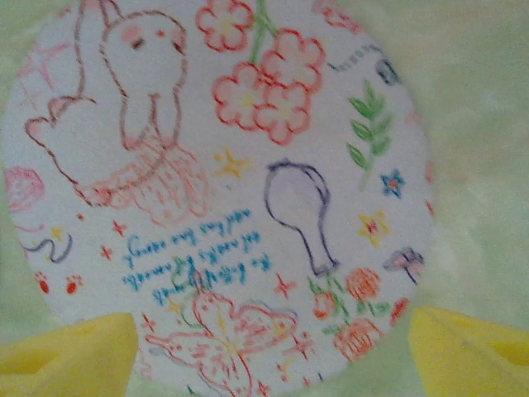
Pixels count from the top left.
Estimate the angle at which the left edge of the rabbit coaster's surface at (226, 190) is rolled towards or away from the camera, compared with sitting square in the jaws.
2° away from the camera
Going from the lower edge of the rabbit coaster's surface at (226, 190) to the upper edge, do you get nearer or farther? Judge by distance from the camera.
nearer
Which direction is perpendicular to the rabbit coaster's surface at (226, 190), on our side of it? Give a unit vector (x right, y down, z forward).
x=-0.05, y=0.24, z=-0.97
